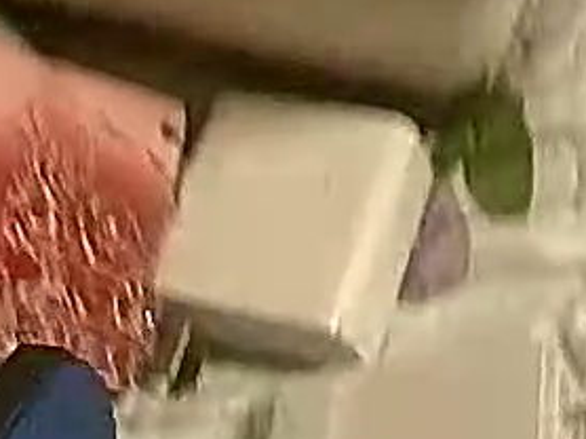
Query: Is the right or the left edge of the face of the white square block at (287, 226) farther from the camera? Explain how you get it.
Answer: Normal (right, down, forward): [-0.12, -0.47, -0.88]
Result: Left.
